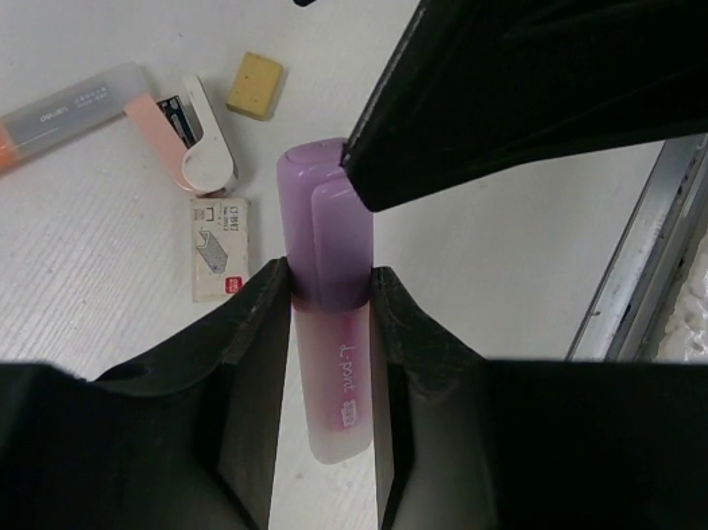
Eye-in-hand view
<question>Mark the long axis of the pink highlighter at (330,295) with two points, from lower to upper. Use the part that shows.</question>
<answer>(346,461) and (316,140)</answer>
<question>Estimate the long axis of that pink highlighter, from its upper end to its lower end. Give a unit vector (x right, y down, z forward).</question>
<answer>(0.04, 0.77, 0.64)</answer>
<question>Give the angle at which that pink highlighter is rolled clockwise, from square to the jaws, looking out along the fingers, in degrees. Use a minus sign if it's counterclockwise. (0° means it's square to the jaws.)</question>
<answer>-3</answer>
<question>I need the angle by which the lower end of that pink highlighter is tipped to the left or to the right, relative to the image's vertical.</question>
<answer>5° to the right</answer>
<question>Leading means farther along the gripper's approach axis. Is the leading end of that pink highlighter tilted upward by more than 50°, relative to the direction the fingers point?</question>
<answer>Yes</answer>
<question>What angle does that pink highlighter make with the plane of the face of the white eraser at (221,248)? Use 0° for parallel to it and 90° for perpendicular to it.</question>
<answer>39°</answer>
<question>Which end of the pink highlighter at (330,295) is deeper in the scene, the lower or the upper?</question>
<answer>The lower end</answer>
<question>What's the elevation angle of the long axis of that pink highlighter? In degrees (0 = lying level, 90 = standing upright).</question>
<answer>40°</answer>
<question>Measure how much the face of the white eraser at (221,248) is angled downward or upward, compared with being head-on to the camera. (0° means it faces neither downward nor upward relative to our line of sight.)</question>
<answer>3° upward</answer>
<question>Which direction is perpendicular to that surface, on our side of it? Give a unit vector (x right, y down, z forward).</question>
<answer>(0.17, -0.02, -0.99)</answer>
